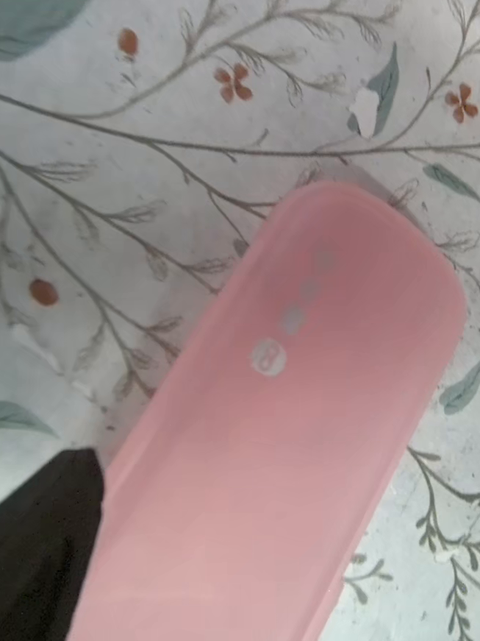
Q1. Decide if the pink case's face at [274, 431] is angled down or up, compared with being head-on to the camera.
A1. down

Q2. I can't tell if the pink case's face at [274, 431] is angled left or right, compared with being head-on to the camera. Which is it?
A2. right

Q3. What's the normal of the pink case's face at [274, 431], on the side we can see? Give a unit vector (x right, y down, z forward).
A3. [0.17, 0.19, -0.97]

